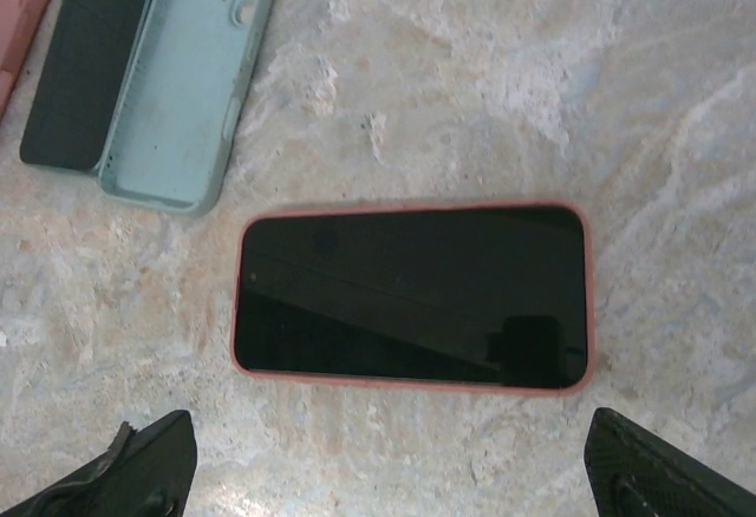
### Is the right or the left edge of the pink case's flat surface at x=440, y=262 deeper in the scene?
Left

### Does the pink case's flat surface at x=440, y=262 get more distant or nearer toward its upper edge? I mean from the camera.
More distant

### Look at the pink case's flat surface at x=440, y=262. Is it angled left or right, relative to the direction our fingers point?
Left

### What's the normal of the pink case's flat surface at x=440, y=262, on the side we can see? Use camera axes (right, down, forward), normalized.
(-0.29, -0.19, -0.94)

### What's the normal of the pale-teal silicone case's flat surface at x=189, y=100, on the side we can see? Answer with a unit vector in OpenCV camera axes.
(-0.29, -0.19, -0.94)

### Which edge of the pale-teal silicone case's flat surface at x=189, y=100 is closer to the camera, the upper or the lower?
Lower

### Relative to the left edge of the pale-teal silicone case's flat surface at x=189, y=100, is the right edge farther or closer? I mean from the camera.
Closer

